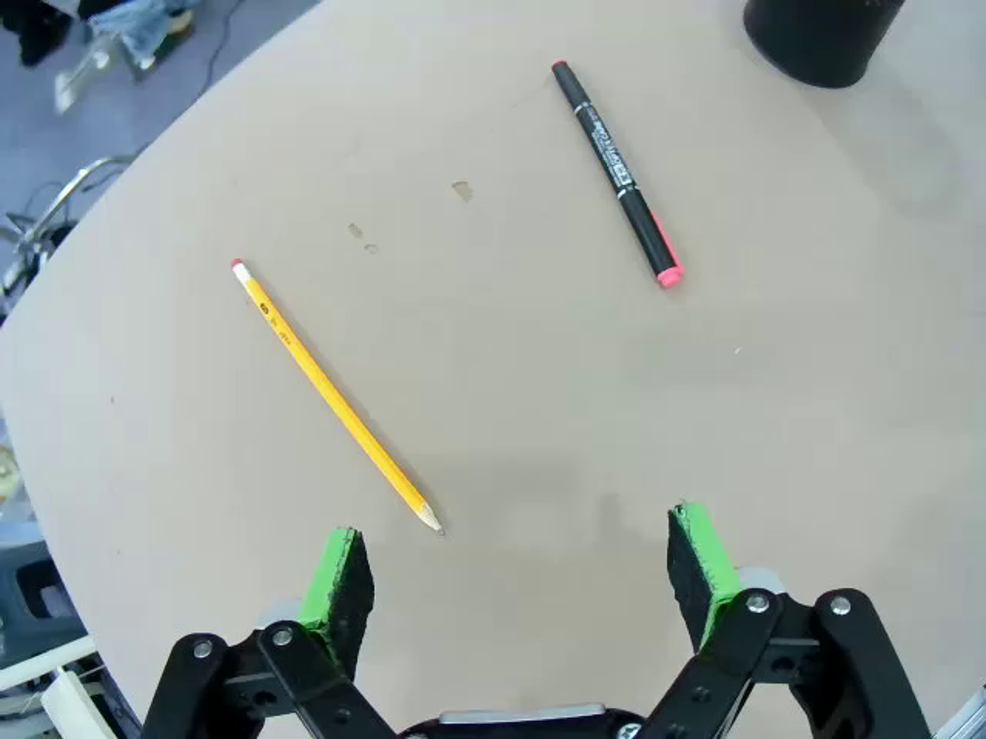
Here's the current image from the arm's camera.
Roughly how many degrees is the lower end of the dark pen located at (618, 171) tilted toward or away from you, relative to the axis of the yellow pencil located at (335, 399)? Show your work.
Ends: lower (673, 285); upper (556, 61)
Axis, upper to lower (right, down, forward): (0.35, 0.92, -0.17)
Other ends: lower (442, 533); upper (233, 260)
Other axis, upper to lower: (0.65, 0.73, -0.20)
Result: 7 degrees toward
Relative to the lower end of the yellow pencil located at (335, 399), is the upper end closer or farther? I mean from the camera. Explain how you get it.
Ends: upper (233, 260); lower (442, 533)
Axis, lower to upper (right, down, forward): (-0.65, -0.73, 0.20)
Result: farther
